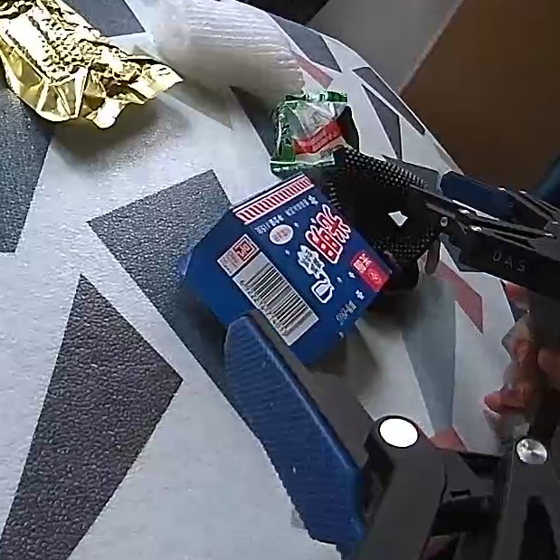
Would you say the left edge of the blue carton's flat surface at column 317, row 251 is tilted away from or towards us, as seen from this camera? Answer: towards us
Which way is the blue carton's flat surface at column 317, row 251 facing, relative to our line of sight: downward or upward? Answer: upward
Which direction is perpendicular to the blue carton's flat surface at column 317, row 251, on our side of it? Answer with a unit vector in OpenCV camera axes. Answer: [0.60, -0.58, -0.55]
